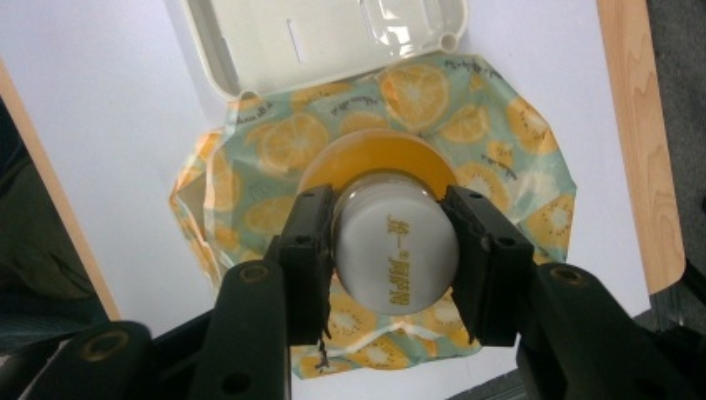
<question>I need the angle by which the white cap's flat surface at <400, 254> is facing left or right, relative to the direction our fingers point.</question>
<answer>1 degree right</answer>
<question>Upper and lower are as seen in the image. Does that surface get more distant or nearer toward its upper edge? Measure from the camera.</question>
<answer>nearer</answer>
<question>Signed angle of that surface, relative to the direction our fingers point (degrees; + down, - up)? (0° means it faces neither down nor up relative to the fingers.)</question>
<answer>-8</answer>
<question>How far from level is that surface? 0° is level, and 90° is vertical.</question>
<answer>9 degrees</answer>
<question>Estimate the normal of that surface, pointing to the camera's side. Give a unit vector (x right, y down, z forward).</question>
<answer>x=0.03, y=0.18, z=-0.98</answer>
